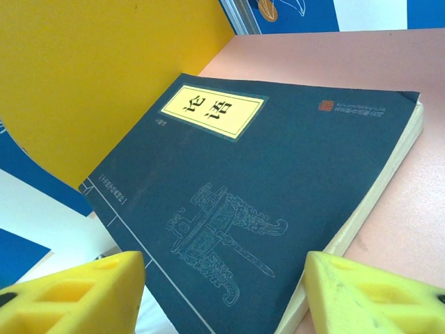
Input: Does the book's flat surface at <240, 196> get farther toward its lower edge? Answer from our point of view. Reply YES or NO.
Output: NO
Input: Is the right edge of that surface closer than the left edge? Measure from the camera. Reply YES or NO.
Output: YES
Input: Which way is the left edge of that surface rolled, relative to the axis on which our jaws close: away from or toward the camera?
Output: Away from the camera
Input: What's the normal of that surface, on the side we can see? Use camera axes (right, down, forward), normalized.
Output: x=-0.48, y=-0.54, z=-0.69
